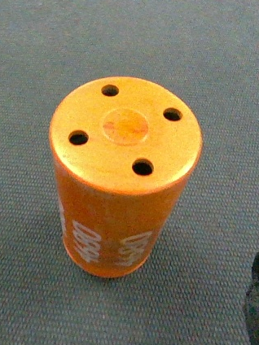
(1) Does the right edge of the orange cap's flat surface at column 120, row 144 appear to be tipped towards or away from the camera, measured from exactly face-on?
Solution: Away
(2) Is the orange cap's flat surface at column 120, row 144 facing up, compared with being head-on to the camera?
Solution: Yes
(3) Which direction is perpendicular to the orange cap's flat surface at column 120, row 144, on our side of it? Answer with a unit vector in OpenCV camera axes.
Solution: [0.20, -0.53, -0.82]
